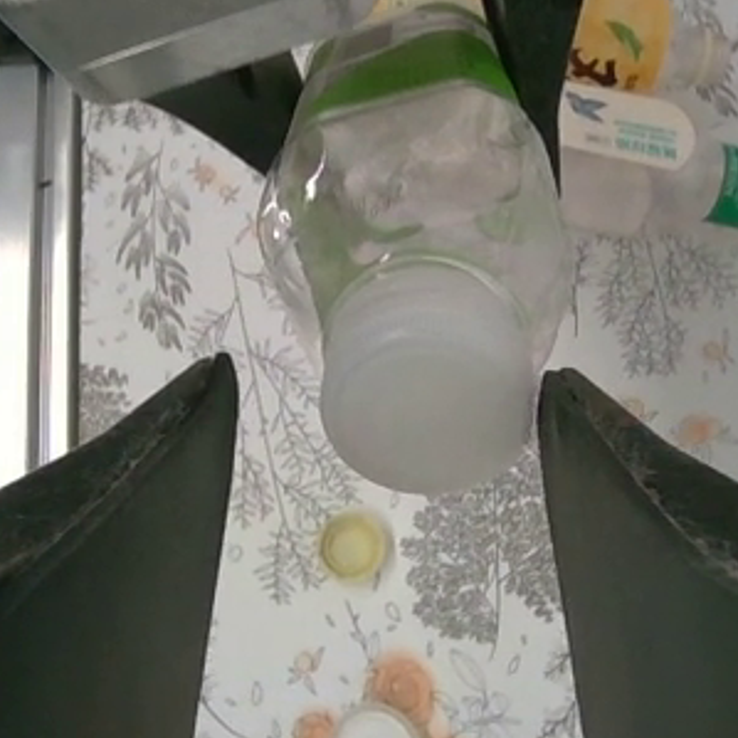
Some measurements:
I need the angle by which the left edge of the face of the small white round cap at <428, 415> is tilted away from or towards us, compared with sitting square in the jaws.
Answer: 0°
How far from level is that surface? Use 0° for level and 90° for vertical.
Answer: 47°
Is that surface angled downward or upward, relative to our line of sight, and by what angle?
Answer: down by 35°
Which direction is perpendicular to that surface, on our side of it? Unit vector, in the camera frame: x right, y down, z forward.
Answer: (-0.03, 0.53, -0.85)
